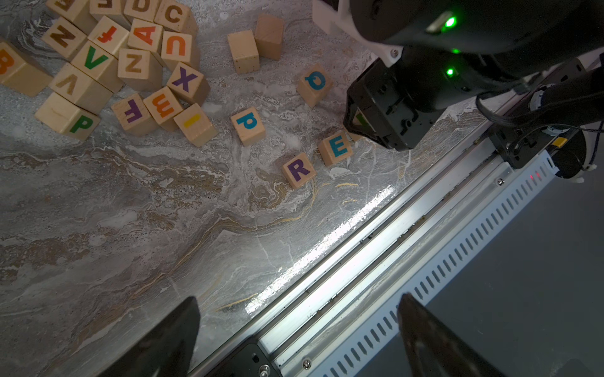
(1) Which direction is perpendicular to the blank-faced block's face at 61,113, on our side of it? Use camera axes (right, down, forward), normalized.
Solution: (0.15, -0.04, -0.99)
